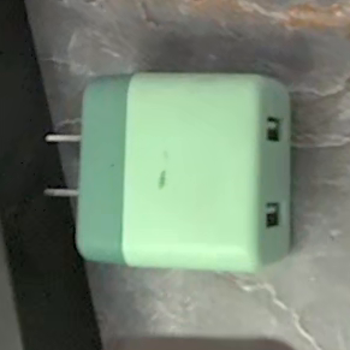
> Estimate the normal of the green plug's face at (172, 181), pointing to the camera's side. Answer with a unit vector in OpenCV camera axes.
(-0.39, -0.01, -0.92)
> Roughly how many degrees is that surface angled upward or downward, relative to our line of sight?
0°
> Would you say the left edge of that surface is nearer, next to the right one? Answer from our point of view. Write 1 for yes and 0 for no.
0
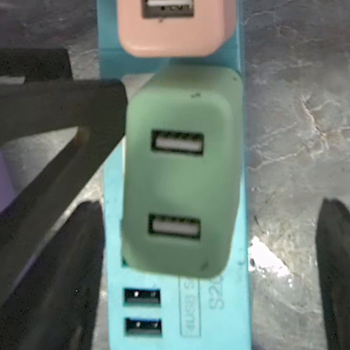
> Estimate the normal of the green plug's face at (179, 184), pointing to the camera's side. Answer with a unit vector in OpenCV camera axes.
(-0.20, 0.35, -0.92)
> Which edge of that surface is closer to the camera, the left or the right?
right
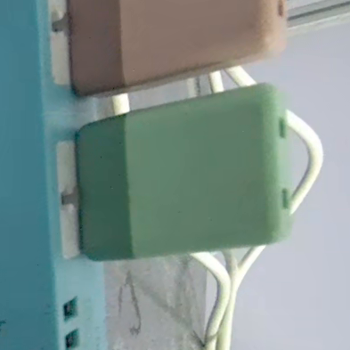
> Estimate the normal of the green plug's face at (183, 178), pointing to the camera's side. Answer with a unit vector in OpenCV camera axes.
(-0.19, 0.02, -0.98)
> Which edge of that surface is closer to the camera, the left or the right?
right
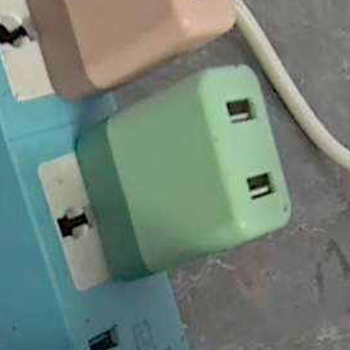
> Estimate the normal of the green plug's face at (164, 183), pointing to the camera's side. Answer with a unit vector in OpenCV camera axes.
(-0.57, 0.14, -0.81)
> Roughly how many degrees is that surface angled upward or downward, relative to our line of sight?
down by 11°
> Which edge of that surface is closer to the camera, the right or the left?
right
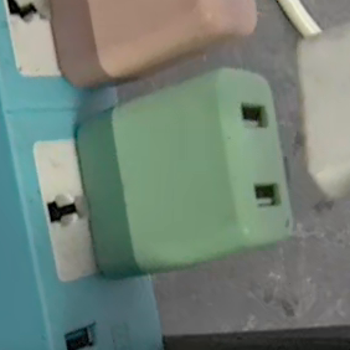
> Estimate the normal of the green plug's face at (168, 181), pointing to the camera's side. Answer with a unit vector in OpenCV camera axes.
(-0.49, 0.12, -0.86)
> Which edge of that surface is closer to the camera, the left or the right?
right
